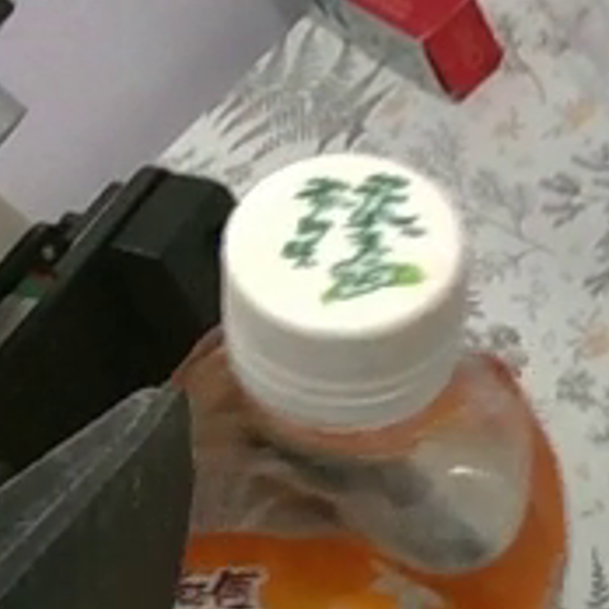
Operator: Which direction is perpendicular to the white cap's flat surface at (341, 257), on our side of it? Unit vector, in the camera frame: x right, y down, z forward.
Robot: [-0.09, -0.58, -0.81]
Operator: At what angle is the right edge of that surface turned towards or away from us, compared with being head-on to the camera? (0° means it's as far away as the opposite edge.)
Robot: 5 deg towards
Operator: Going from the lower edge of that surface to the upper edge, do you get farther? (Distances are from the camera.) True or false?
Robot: true
